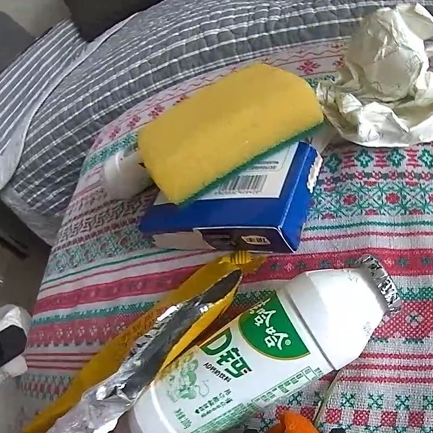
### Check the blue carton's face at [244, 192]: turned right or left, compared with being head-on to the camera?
left

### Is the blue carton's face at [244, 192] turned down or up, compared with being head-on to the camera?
up

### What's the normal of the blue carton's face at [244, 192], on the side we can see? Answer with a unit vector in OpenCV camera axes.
x=-0.47, y=-0.54, z=-0.70

